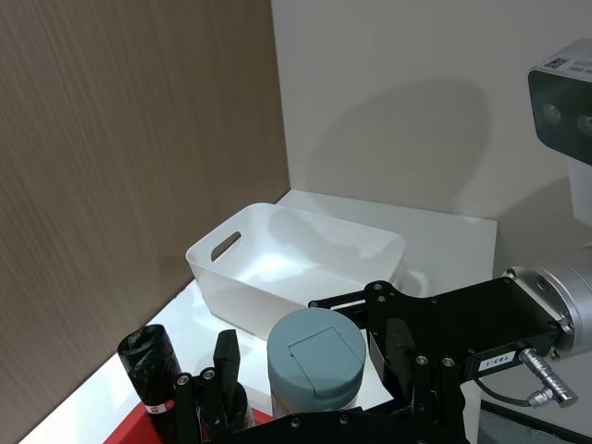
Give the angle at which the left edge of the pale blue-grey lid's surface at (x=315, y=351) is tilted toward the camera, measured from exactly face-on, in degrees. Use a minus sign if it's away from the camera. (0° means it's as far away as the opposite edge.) -2
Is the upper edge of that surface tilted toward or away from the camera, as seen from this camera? Away
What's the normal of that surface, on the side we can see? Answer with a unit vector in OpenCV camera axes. [-0.06, -0.84, -0.55]
